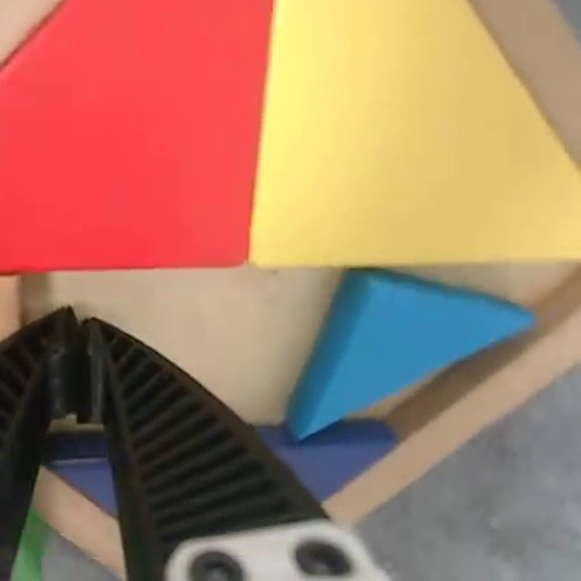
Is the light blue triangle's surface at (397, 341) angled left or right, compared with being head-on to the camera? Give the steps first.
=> Normal (right, down, forward): x=0.30, y=0.52, z=-0.80
Result: Right.
